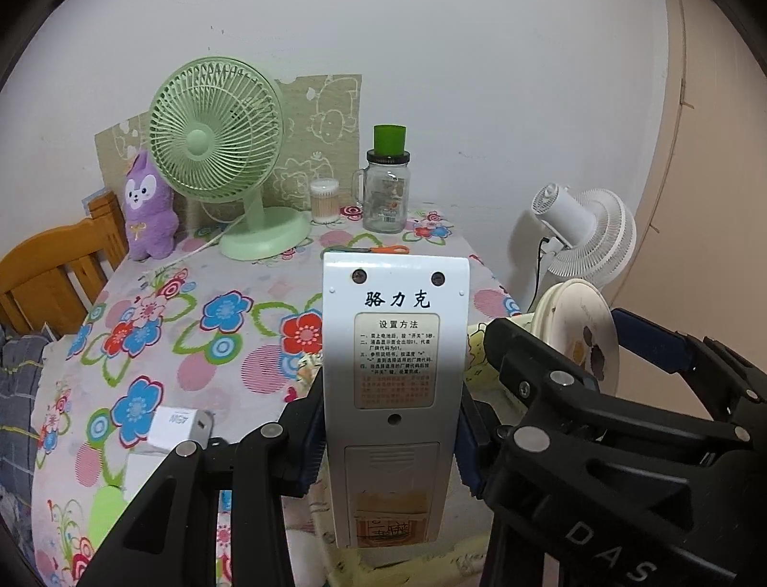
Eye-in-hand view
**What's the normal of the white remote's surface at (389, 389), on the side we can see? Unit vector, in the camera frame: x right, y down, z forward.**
x=0.10, y=0.05, z=-0.99

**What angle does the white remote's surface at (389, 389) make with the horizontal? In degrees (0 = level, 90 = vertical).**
53°.

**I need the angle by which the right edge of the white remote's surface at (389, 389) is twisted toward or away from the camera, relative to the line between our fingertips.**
Away by 6°.

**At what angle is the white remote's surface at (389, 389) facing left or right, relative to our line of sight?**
Right by 7°.

